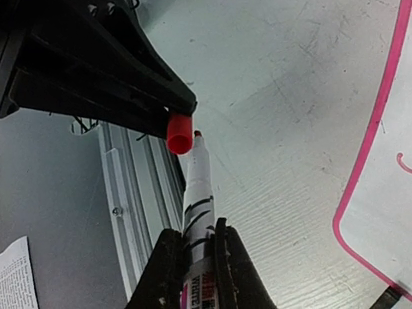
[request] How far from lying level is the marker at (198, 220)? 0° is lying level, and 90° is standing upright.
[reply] 29 degrees
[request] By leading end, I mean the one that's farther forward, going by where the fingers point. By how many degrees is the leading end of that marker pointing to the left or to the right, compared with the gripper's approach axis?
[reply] 0 degrees
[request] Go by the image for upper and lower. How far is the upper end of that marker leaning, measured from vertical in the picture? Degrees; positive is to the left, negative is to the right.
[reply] 0
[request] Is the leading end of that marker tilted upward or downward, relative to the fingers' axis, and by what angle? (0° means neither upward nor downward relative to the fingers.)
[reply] 4 degrees downward
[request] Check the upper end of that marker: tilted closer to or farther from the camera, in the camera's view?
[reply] Farther from the camera
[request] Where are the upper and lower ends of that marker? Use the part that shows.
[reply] (198, 131) and (199, 308)
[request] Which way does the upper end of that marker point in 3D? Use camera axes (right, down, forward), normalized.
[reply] [-0.02, -0.59, 0.81]
